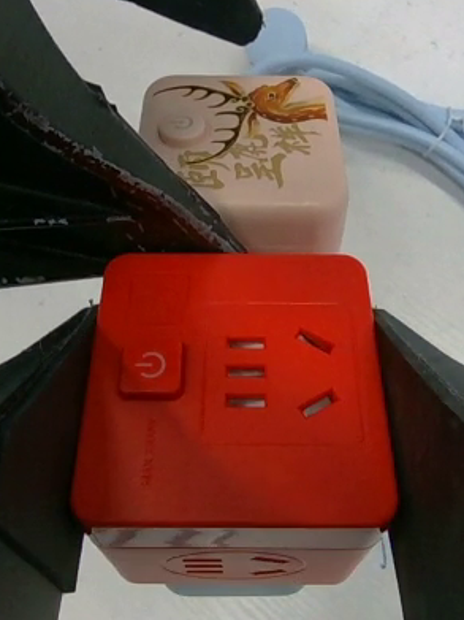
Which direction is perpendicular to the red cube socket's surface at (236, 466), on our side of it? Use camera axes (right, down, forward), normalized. (0.00, -0.50, -0.86)
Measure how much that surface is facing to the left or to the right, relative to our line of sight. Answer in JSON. {"direction": "none", "degrees": 0}
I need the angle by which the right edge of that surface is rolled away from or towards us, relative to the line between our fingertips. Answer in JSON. {"direction": "away", "degrees": 1}
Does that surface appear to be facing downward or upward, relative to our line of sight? up
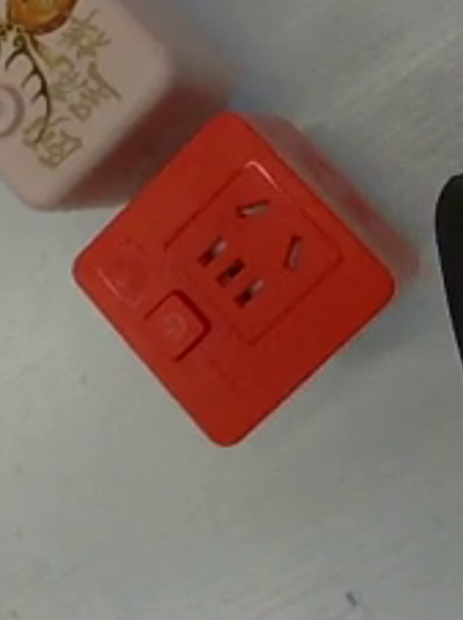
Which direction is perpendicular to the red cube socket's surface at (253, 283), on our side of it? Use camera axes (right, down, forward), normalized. (-0.26, 0.13, -0.96)
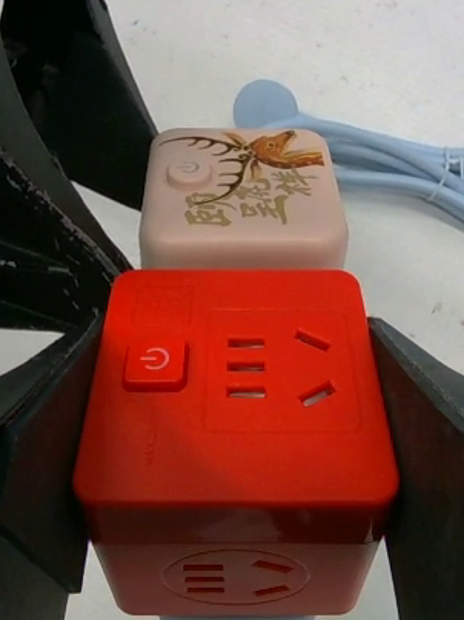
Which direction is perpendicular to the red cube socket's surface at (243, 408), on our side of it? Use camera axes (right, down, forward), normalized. (-0.01, -0.63, -0.78)
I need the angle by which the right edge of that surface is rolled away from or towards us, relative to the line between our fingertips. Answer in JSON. {"direction": "none", "degrees": 0}
